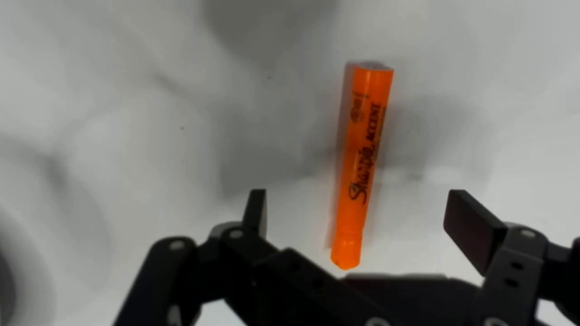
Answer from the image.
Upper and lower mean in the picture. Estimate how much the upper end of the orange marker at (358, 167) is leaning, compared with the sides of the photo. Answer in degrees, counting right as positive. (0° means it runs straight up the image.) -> 8
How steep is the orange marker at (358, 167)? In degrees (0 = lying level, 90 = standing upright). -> 4°.
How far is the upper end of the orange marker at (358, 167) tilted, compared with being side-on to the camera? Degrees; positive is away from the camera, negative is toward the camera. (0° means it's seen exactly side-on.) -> -22
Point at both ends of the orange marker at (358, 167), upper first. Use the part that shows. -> (372, 64) and (345, 269)
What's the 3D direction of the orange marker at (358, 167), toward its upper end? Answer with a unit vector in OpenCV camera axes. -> x=0.05, y=-0.93, z=-0.35
